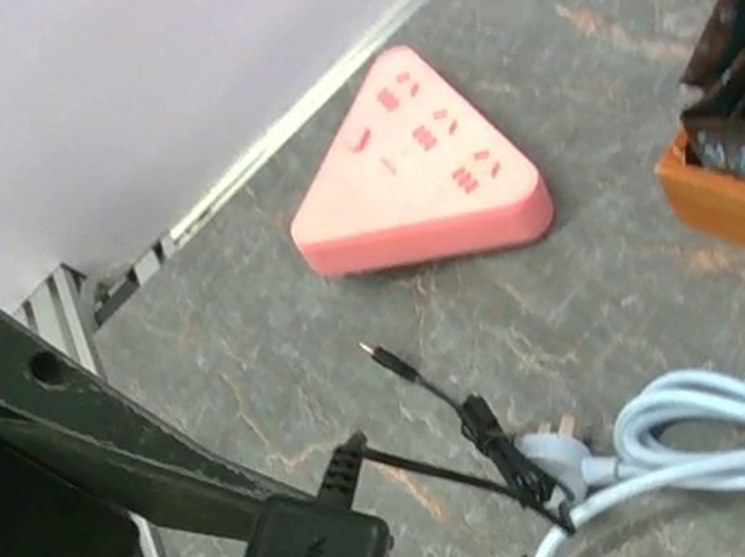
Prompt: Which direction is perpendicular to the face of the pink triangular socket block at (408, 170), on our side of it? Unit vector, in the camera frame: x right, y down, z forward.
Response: (-0.40, -0.55, -0.73)

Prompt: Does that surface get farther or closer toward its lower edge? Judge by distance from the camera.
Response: closer

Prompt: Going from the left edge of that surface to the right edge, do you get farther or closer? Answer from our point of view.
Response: closer

